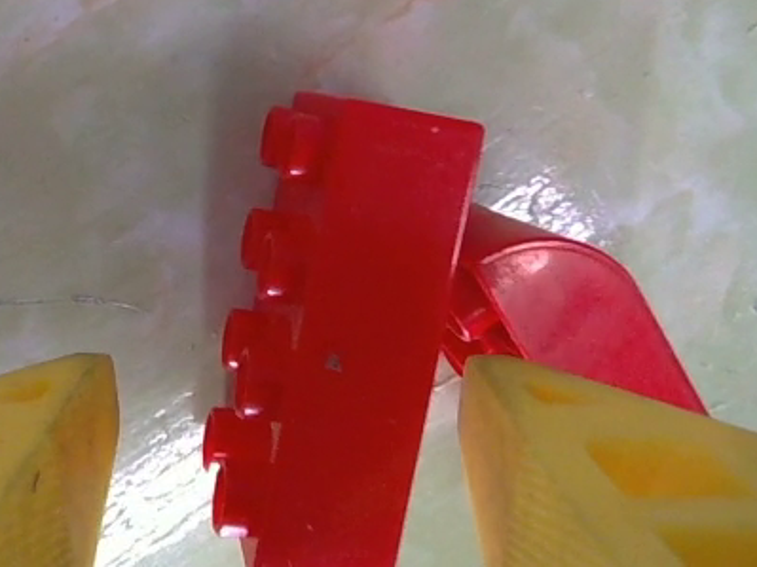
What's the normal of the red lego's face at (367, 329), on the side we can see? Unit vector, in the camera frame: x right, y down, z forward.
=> x=0.21, y=0.26, z=-0.94
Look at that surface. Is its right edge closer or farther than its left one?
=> farther
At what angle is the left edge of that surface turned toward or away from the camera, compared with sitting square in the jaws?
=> 6 deg toward
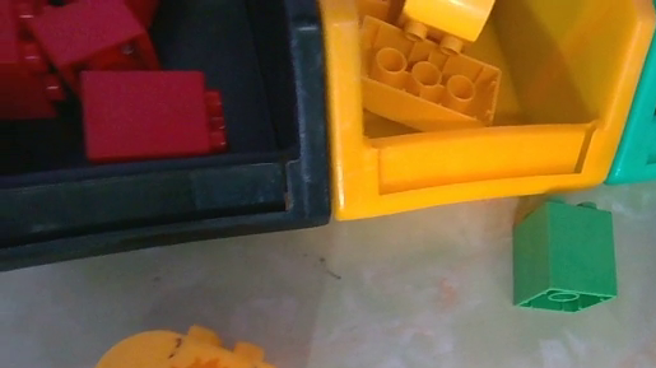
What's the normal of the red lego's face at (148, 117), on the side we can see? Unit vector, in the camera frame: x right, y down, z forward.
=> x=0.10, y=-0.44, z=-0.89
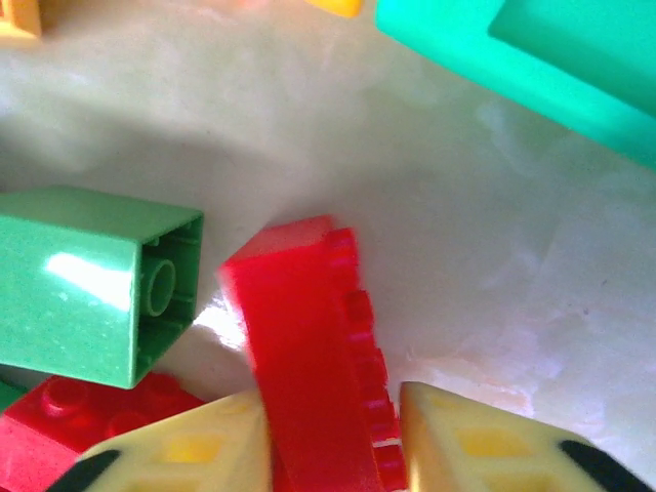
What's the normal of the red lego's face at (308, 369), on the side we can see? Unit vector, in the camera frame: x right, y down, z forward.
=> x=-0.03, y=0.25, z=-0.97
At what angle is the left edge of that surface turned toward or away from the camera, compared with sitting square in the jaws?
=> 1 deg away
